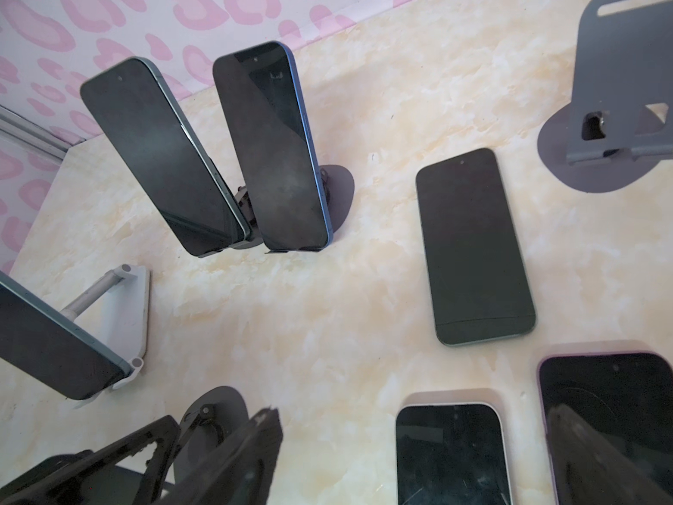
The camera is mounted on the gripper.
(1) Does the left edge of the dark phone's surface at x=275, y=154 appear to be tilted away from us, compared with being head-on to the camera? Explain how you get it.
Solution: Normal (right, down, forward): (-0.46, 0.35, -0.82)
Result: yes
